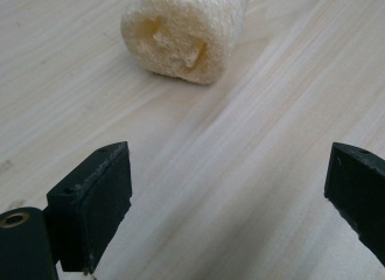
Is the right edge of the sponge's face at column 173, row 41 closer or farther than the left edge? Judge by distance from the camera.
closer
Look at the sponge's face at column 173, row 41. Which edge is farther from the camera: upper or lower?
the lower edge
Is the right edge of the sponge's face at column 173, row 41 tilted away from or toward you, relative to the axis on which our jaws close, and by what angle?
toward me by 10 deg
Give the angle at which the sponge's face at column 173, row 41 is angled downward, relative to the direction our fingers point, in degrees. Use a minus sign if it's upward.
45
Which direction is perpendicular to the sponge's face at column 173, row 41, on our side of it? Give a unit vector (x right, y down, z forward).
(-0.20, 0.88, -0.44)
